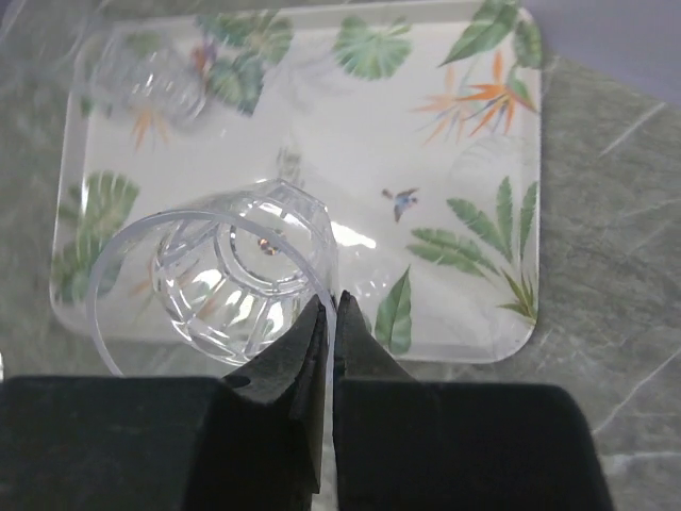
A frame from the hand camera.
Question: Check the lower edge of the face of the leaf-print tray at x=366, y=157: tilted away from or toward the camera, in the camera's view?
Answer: Toward.

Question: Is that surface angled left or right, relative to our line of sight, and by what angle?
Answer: 8 degrees left.

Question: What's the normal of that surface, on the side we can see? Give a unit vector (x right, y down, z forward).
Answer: (-0.19, -0.08, -0.98)

